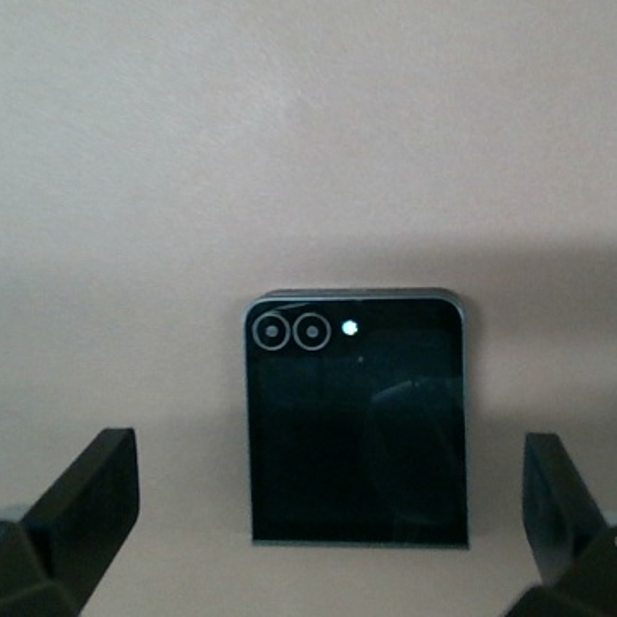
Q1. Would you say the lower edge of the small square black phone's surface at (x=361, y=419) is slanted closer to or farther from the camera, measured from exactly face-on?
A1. farther

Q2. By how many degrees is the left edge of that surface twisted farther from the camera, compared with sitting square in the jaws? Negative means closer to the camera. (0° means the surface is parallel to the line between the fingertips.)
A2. 5

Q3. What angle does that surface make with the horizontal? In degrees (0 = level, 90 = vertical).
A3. 2 deg

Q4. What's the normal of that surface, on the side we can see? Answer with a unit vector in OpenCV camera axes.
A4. x=-0.18, y=0.19, z=-0.97

